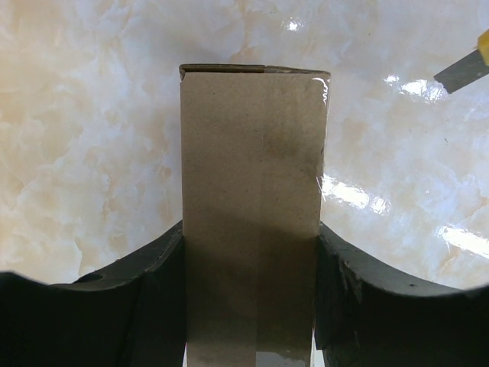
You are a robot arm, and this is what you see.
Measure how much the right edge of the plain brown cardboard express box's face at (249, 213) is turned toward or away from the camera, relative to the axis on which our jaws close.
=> 0°
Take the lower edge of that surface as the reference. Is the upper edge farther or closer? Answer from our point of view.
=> closer
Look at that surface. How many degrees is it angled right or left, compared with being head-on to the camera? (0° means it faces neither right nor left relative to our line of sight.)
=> 1° left
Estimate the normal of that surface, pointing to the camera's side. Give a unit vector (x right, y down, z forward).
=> x=-0.03, y=0.20, z=-0.98
